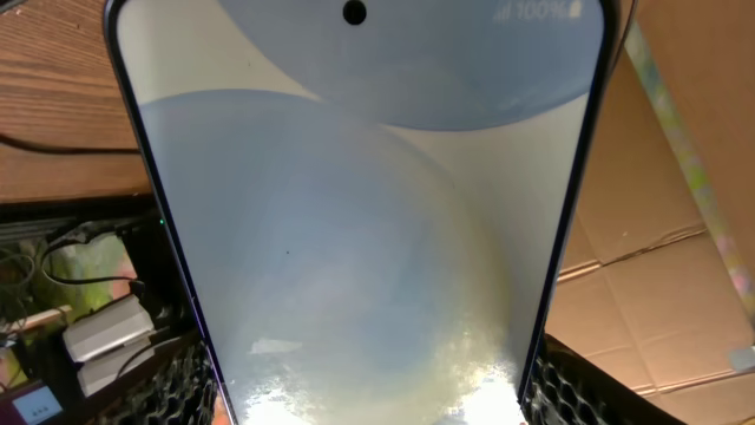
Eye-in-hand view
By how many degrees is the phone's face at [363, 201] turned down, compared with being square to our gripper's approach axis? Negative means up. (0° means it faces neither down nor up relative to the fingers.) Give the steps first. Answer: Normal (right, down, forward): x=-0.02, y=0.44, z=-0.90
Fingers: x=0.01, y=-0.44, z=0.90
Result: 0
